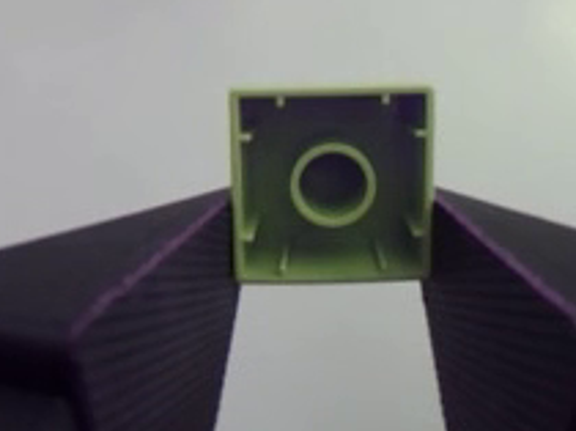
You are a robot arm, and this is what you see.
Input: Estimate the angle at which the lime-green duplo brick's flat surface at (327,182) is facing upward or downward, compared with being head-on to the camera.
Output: 6 degrees down.
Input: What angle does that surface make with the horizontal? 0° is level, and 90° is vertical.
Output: 22 degrees.
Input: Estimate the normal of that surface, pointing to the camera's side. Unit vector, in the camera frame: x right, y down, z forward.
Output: (-0.08, 0.16, -0.98)
